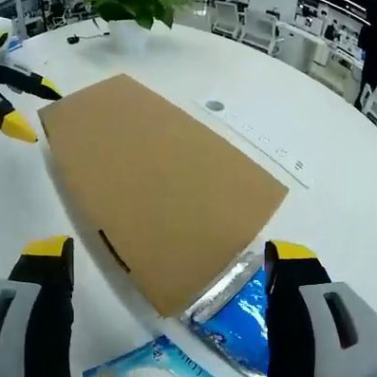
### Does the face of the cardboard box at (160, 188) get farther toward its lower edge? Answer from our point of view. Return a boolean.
False

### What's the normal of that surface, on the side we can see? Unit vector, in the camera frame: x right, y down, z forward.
x=0.12, y=-0.55, z=-0.83

